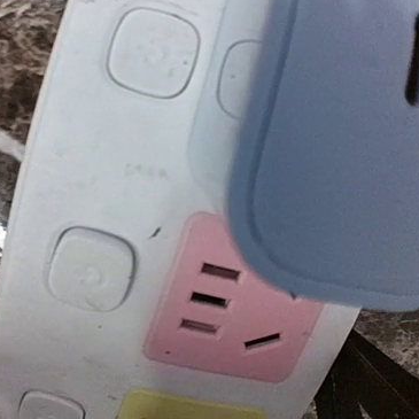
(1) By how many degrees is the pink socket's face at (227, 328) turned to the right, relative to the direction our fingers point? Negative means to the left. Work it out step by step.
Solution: Normal (right, down, forward): x=0.15, y=0.23, z=-0.96
Fingers: x=-0.13, y=-0.57, z=0.81
Result: 0
